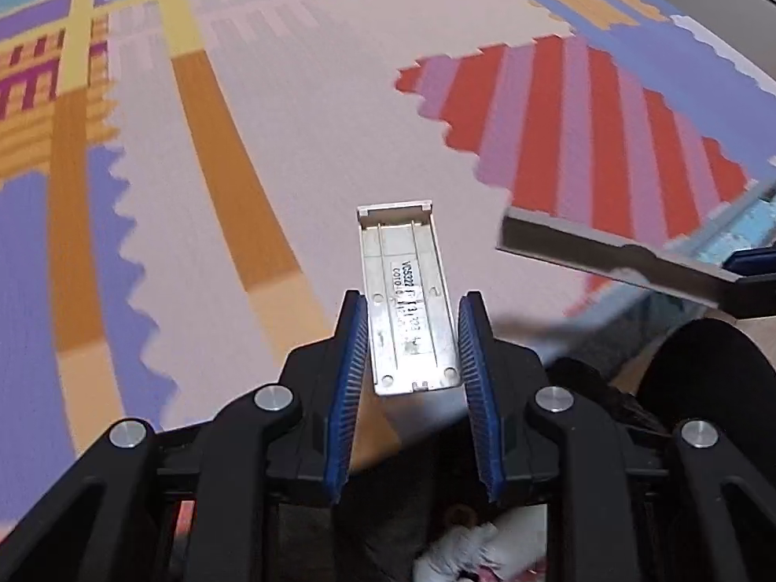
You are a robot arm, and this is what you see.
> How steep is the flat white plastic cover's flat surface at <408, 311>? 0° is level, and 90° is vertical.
9 deg
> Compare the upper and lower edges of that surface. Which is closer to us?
lower
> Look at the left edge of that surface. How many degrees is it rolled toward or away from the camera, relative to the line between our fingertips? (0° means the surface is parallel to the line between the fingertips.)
away by 3 deg
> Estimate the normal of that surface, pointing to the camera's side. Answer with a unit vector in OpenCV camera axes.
(-0.08, -0.45, -0.89)
